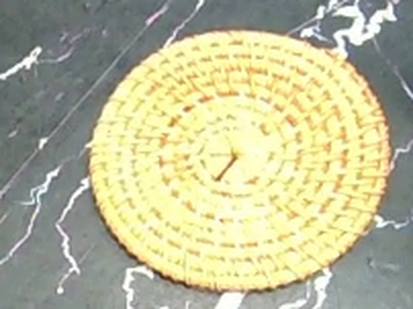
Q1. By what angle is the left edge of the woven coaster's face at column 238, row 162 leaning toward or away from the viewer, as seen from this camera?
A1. 4° toward the viewer

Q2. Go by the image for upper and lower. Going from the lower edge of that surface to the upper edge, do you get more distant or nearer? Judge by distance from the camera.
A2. more distant

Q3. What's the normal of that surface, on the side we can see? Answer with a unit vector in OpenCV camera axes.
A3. [0.03, -0.31, -0.95]

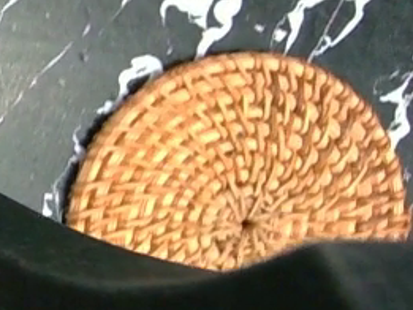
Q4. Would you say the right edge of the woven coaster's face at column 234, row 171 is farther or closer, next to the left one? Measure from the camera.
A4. farther

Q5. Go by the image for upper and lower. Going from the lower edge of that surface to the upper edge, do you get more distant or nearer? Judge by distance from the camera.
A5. nearer

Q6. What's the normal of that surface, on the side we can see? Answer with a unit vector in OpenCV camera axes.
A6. [0.58, 0.21, -0.78]

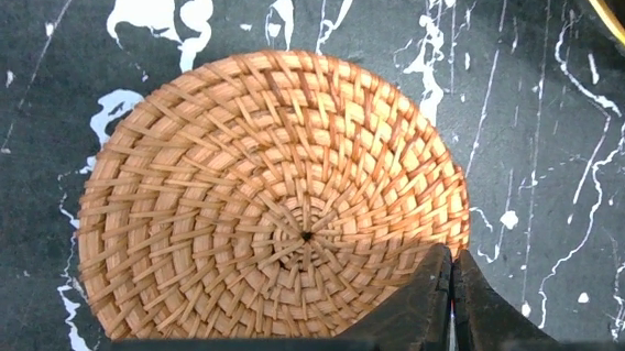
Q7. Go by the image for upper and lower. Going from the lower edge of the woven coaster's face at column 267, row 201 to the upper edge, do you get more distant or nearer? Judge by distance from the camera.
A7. nearer

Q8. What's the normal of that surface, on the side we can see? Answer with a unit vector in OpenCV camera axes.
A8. [0.10, 0.11, -0.99]

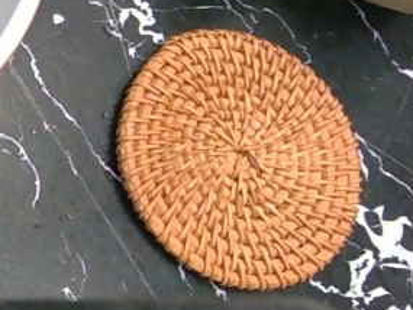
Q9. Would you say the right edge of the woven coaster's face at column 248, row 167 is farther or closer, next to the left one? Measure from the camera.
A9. farther

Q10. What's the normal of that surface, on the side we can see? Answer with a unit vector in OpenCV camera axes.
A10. [0.60, -0.19, -0.78]

